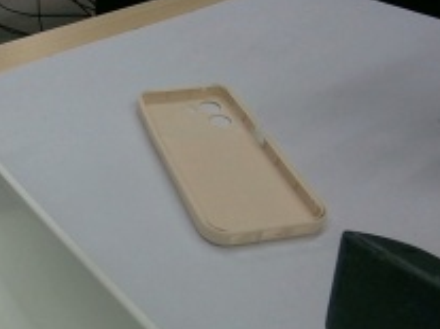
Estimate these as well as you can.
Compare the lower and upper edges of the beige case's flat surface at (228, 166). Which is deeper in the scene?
Upper
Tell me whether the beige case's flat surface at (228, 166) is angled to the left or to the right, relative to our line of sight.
Right
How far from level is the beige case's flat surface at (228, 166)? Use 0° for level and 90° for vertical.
0°
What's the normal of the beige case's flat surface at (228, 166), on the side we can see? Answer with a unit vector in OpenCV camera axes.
[0.20, -0.78, -0.59]
